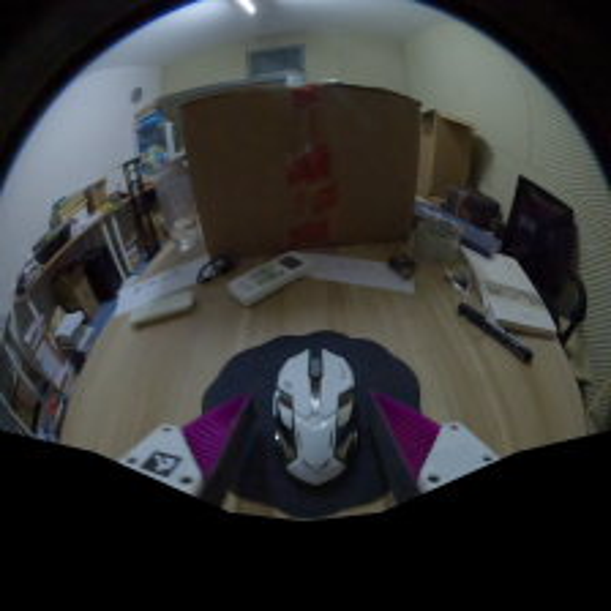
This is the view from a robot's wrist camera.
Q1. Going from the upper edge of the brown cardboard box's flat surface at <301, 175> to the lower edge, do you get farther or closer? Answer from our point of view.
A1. Farther

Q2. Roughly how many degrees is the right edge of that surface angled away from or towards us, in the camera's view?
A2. 7 degrees away from us

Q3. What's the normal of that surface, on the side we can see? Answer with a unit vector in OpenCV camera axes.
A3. [0.13, 0.65, -0.75]

